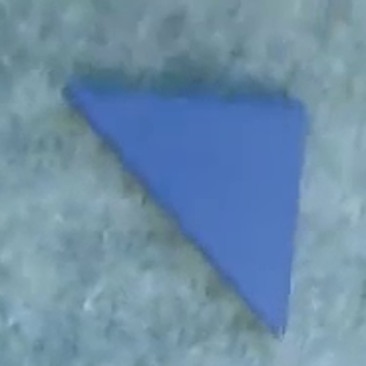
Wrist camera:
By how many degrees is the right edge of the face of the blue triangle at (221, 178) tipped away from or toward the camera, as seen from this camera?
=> Away from the camera by 4 degrees.
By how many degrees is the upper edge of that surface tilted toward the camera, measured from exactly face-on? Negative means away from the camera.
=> 3
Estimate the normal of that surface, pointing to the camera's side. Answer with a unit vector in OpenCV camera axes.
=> [0.02, 0.05, -1.00]
